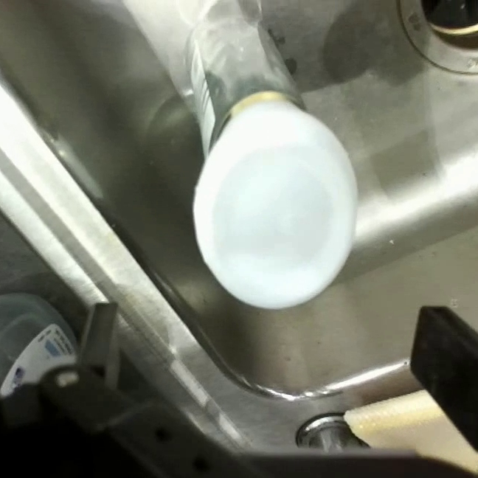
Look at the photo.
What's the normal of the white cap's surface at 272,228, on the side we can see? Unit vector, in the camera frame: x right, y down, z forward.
[0.11, 0.44, -0.89]
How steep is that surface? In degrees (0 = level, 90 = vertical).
6 degrees.
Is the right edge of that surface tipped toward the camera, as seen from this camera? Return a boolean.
False
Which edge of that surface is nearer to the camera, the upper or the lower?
Upper.
